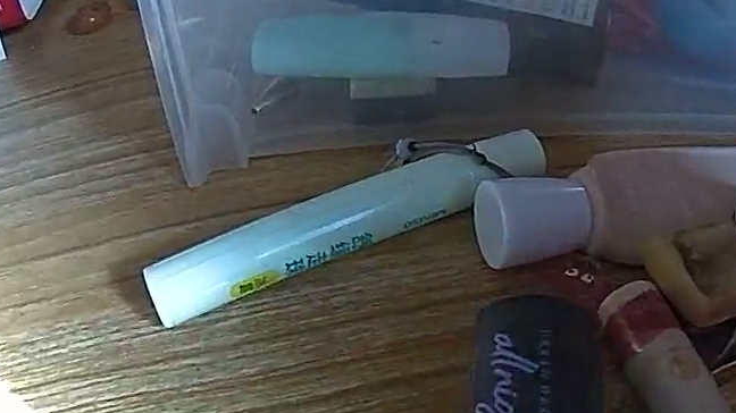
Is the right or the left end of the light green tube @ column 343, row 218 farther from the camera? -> right
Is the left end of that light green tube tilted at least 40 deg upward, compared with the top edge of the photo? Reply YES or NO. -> NO
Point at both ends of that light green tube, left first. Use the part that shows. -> column 151, row 305 and column 540, row 141
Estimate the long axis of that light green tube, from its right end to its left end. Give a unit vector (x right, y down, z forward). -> x=-0.90, y=0.36, z=-0.25
